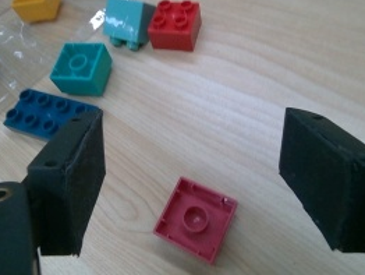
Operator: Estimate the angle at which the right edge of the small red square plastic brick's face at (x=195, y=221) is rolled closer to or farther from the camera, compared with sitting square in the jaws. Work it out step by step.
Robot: Normal (right, down, forward): x=-0.09, y=-0.41, z=-0.91
Line between the fingertips: x=1.00, y=0.00, z=0.06
Result: Closer by 8°
